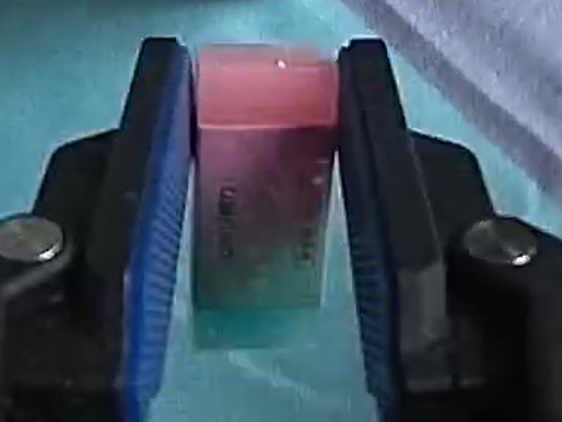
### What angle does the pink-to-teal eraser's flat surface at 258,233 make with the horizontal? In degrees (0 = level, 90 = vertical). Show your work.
Normal (right, down, forward): [0.09, 0.72, -0.68]
Up: [0.04, -0.28, -0.96]
Result: 63 degrees.

